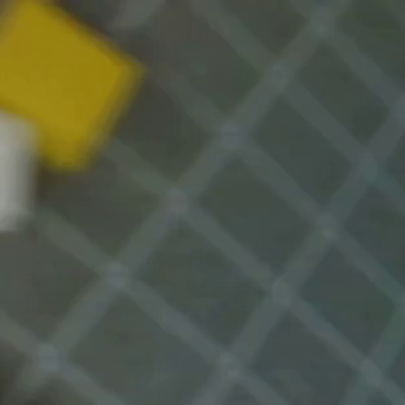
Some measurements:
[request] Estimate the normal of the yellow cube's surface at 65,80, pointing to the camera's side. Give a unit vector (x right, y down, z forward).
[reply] x=0.41, y=-0.24, z=-0.88
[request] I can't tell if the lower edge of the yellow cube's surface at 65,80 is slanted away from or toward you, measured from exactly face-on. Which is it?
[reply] Toward
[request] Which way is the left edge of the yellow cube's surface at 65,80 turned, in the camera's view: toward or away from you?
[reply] Toward
